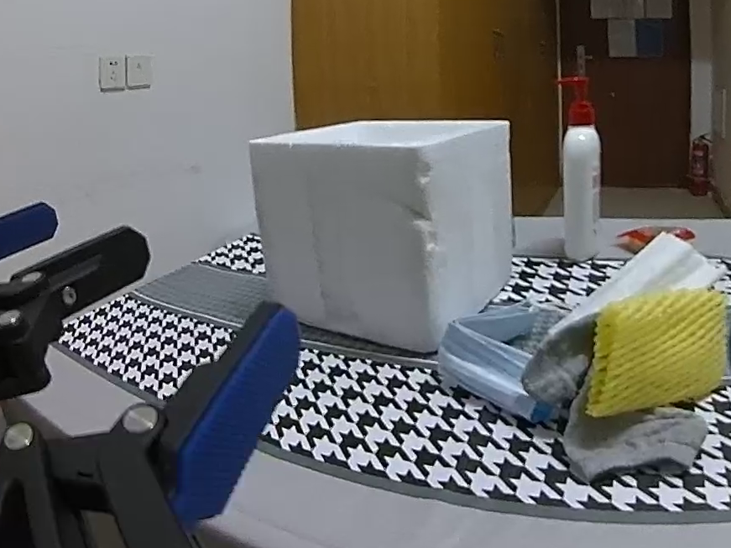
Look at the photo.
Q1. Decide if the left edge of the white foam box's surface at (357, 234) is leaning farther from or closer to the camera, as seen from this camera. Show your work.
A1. Normal (right, down, forward): x=-0.55, y=0.35, z=-0.76
Result: Farther

